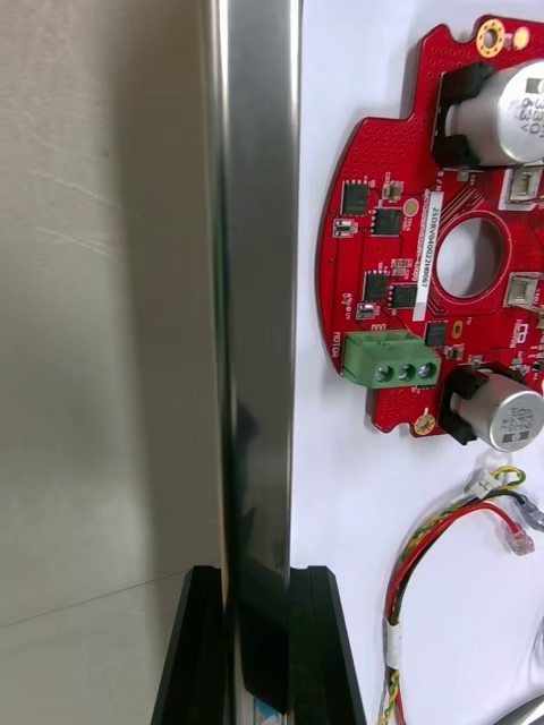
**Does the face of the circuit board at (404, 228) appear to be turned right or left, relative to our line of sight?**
Right.

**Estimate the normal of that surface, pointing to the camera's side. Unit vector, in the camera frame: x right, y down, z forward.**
(0.29, 0.32, -0.90)

